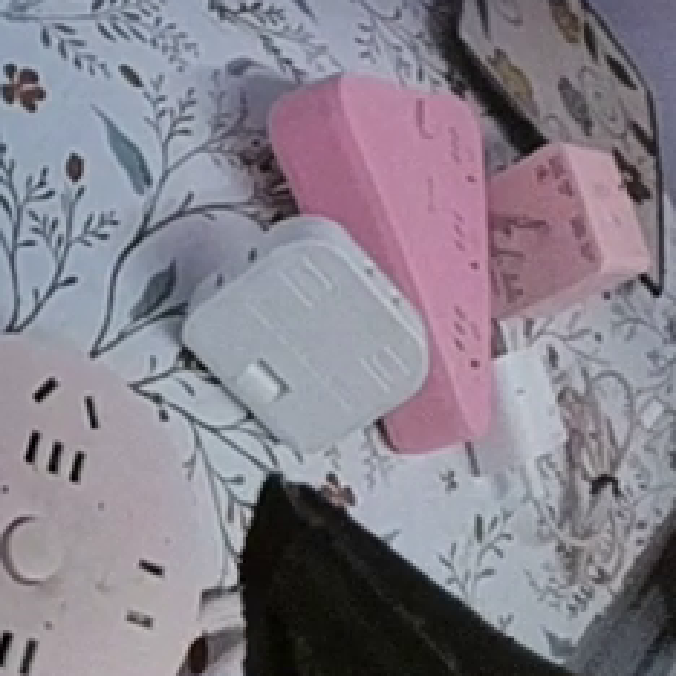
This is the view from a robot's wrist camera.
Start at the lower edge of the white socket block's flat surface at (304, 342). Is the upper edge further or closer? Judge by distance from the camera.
Closer.
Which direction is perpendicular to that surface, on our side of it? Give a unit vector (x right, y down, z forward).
(-0.01, 0.56, -0.83)
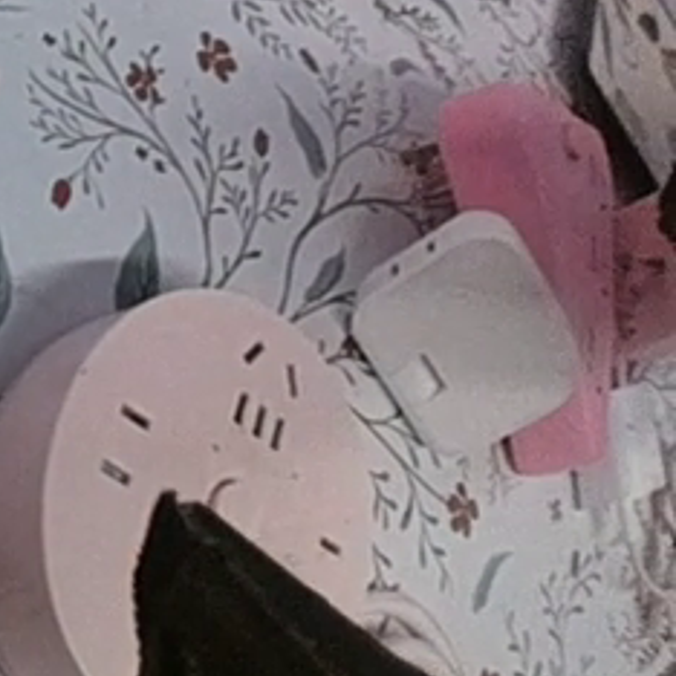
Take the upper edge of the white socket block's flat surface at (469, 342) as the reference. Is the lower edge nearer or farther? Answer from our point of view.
Farther.
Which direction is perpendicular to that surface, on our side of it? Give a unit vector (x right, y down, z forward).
(-0.10, 0.52, -0.85)
